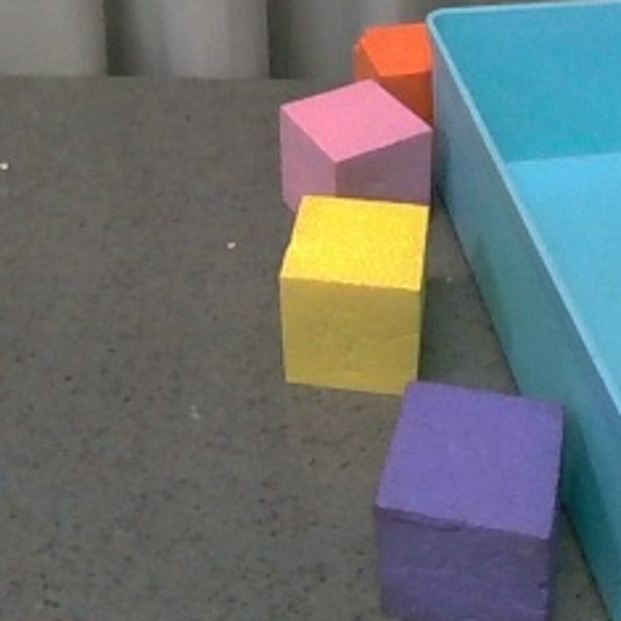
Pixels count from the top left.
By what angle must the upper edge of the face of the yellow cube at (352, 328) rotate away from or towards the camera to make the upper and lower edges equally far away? Turn it away from the camera by 44 degrees
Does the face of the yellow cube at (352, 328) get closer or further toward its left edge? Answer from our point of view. Further
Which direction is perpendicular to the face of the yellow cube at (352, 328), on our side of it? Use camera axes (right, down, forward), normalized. (-0.17, 0.67, -0.72)
